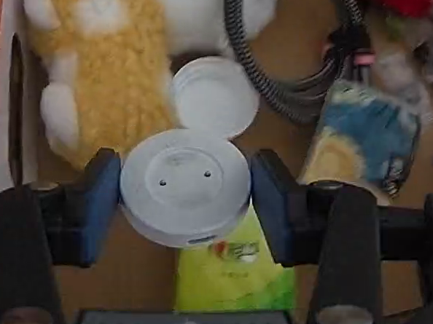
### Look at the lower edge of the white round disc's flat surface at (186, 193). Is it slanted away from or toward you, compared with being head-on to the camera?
toward me

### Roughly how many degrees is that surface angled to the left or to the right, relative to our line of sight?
1° to the right

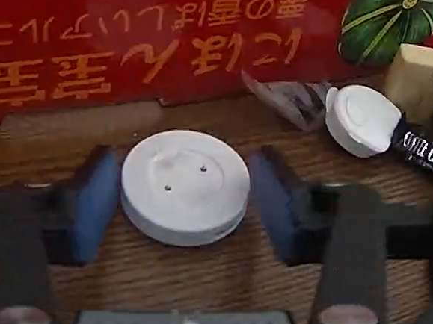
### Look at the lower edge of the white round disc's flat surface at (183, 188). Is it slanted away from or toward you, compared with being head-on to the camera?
toward me

